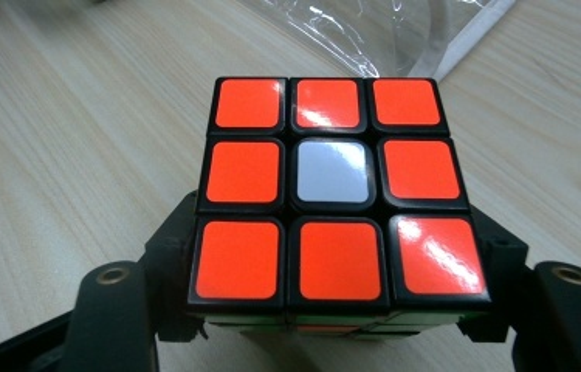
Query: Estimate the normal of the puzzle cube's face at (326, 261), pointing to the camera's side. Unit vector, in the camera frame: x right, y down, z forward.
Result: [-0.01, -0.53, -0.85]
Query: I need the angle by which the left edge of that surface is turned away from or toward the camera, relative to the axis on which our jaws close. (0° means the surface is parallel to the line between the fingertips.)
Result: 1° away from the camera
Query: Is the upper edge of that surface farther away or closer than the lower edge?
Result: Farther away
